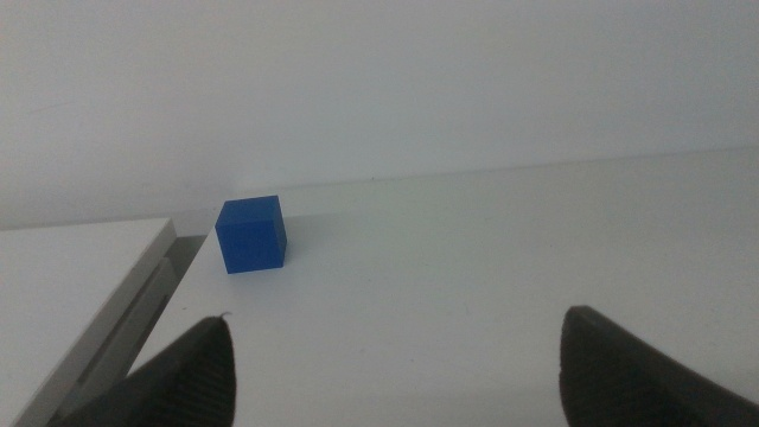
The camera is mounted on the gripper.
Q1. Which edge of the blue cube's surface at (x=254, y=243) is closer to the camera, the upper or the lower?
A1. upper

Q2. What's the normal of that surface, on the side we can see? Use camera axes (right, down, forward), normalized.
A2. (0.11, 0.50, -0.86)

